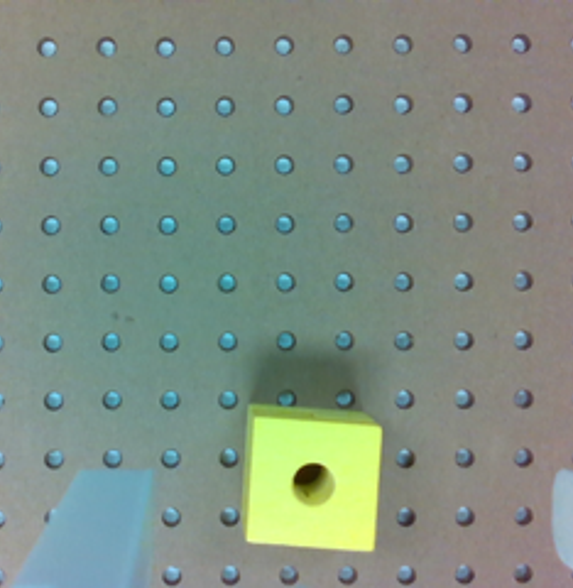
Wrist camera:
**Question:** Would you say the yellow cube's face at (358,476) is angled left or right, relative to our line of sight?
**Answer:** right

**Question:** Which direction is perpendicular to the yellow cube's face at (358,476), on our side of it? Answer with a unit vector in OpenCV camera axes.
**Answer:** [0.12, 0.03, -0.99]

